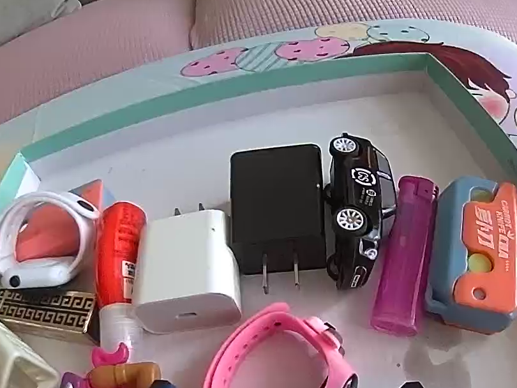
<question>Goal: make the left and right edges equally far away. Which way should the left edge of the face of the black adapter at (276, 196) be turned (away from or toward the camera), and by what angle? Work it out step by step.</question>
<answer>Normal (right, down, forward): x=-0.18, y=-0.60, z=-0.78
Result: Turn it 10 degrees toward the camera</answer>
